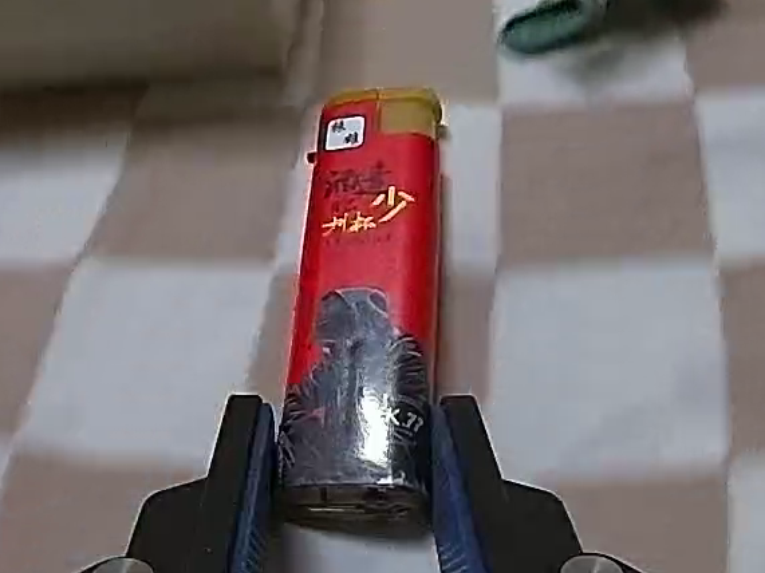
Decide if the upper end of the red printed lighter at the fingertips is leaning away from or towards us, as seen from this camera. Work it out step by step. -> Ends: upper (386, 86); lower (350, 523)
Axis, lower to upper (right, down, forward): (0.06, -0.86, 0.51)
Result: Away from us
